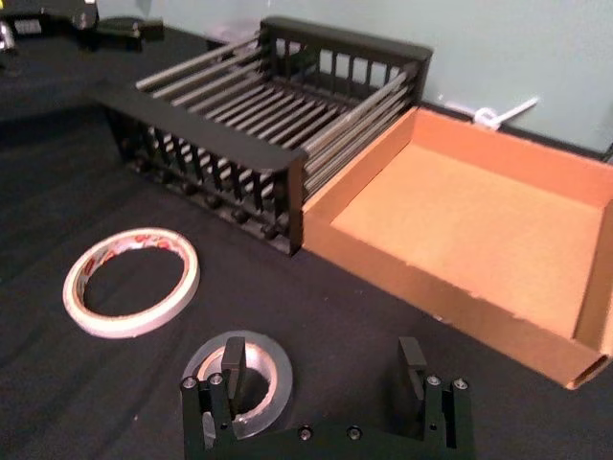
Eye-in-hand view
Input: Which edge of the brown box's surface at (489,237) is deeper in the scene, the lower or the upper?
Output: Upper
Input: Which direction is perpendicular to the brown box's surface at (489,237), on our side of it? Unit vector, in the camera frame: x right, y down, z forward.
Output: (-0.01, -0.72, -0.69)
